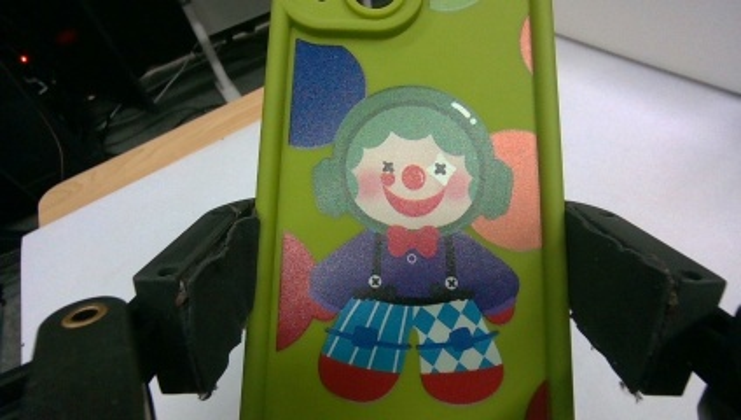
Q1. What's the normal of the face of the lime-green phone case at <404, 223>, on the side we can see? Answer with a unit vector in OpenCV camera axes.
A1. [-0.02, -0.16, -0.99]

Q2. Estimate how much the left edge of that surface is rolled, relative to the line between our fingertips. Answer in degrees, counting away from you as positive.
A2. 1

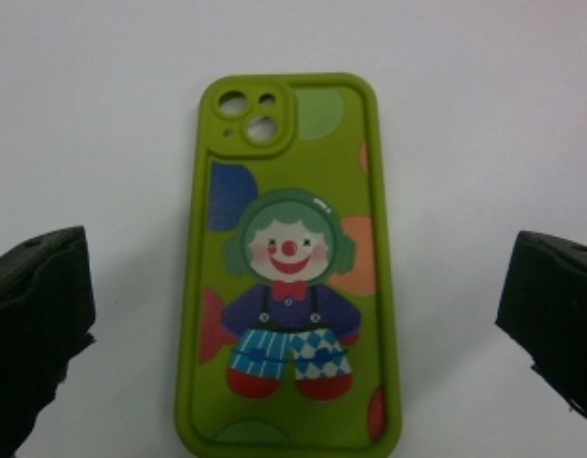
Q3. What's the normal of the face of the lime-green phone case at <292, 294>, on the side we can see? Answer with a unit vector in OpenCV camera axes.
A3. [0.02, -0.32, -0.95]

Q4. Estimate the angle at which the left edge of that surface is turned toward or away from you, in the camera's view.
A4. 1 degree toward.

